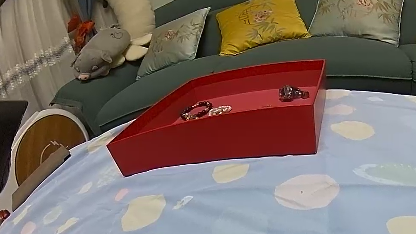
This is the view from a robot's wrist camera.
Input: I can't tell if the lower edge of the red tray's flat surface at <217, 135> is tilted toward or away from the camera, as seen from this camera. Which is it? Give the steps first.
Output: Normal (right, down, forward): x=-0.37, y=0.41, z=-0.83
Result: Away from the camera
